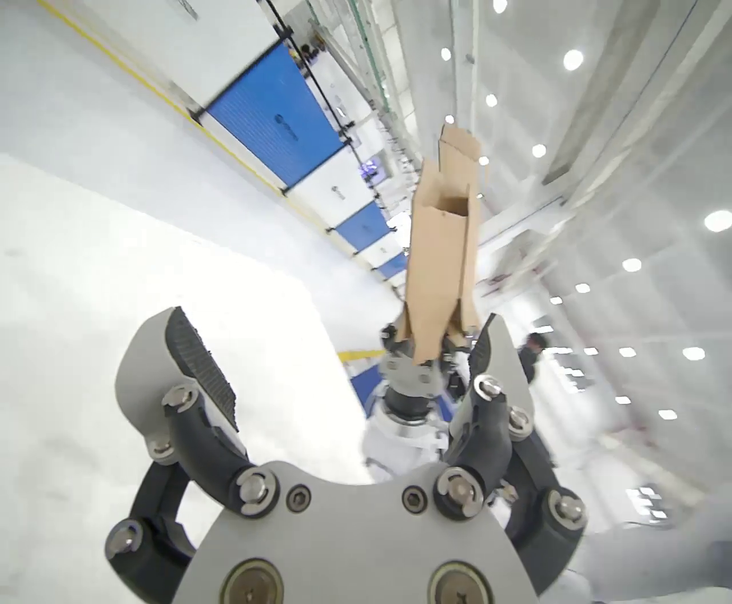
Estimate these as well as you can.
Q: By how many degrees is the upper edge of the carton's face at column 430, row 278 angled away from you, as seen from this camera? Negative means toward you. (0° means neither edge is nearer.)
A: -9
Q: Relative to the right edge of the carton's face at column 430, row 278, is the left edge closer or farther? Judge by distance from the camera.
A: Closer
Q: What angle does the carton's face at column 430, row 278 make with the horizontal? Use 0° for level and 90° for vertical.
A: 61°
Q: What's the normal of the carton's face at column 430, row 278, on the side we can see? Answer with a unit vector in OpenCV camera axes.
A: (0.47, 0.18, -0.86)
